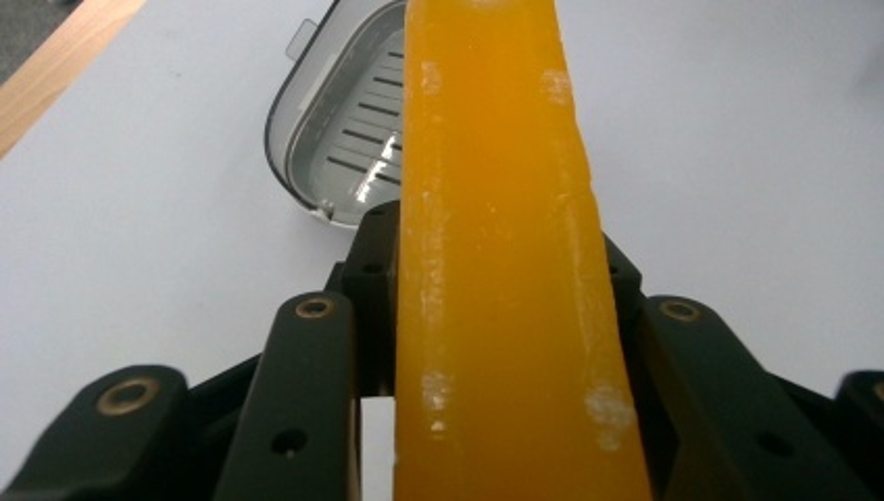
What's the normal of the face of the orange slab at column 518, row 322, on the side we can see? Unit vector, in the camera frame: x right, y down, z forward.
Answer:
(0.00, -0.38, -0.92)
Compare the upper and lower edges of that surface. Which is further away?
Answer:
the upper edge
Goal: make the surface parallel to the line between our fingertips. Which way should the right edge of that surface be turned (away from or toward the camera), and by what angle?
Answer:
0°
